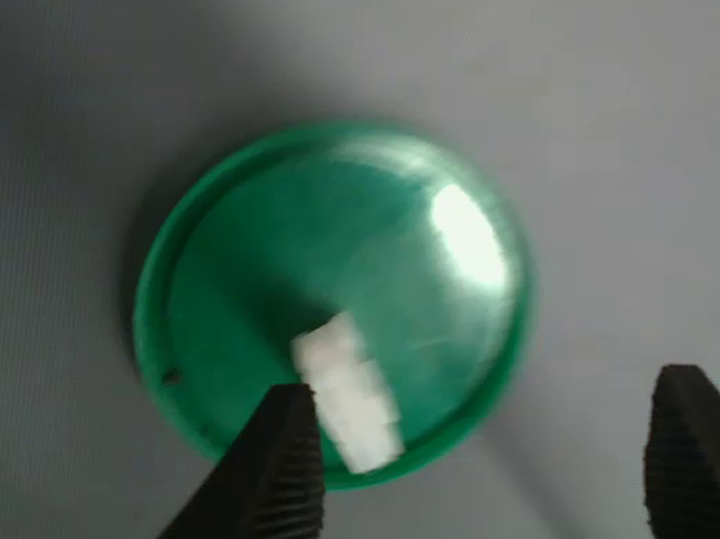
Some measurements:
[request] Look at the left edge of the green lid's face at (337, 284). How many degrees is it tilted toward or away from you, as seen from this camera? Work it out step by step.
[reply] Normal (right, down, forward): (0.12, 0.38, -0.92)
Result: 6° toward
